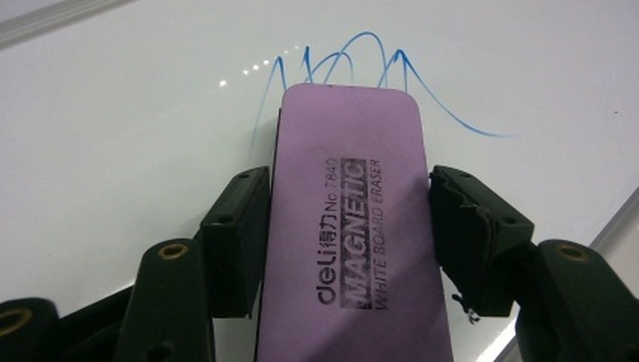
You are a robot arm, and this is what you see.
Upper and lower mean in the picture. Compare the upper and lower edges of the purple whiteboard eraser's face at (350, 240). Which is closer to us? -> the lower edge
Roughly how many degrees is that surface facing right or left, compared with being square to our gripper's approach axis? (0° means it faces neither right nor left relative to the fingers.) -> right by 4°
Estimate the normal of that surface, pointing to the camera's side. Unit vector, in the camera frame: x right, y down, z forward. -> x=0.05, y=-0.45, z=-0.89
